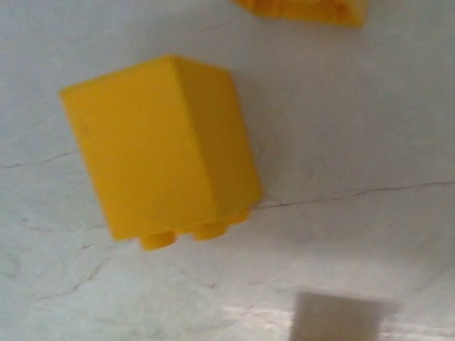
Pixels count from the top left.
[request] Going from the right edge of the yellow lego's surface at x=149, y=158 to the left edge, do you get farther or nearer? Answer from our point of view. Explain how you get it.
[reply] Normal (right, down, forward): (-0.41, 0.13, -0.90)
Result: Farther.
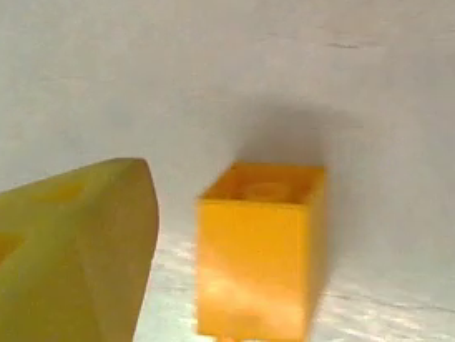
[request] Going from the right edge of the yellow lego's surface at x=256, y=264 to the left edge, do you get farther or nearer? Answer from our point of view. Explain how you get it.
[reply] Normal (right, down, forward): (-0.33, 0.31, -0.89)
Result: Farther.
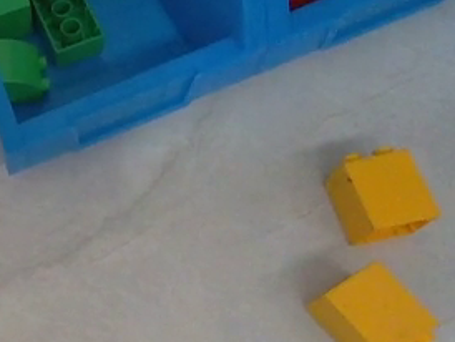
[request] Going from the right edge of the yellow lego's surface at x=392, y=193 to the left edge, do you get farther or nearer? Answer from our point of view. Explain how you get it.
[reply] Normal (right, down, forward): (0.16, -0.37, -0.91)
Result: Nearer.
